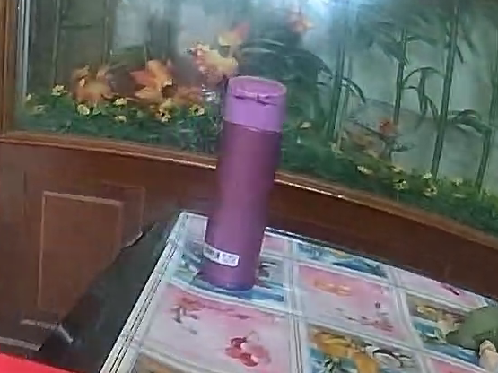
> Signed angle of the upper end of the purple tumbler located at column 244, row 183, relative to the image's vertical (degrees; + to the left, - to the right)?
-10
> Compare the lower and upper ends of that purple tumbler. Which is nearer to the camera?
upper
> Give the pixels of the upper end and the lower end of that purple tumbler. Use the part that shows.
column 260, row 78 and column 222, row 288
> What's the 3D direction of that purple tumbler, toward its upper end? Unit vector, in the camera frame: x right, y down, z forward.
(0.21, -0.96, -0.18)
